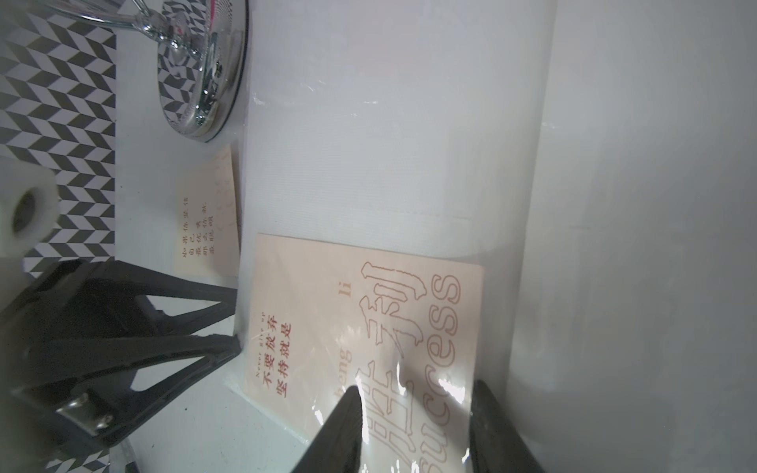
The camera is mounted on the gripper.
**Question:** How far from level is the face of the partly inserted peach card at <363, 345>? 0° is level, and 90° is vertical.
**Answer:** 3 degrees

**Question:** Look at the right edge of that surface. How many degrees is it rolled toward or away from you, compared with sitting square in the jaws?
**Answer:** 33 degrees toward me

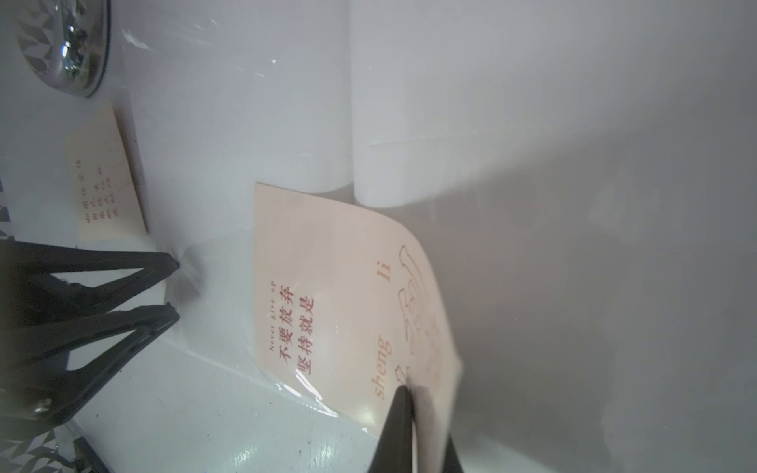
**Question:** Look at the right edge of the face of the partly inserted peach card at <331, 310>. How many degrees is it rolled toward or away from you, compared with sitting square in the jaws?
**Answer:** 27 degrees toward me

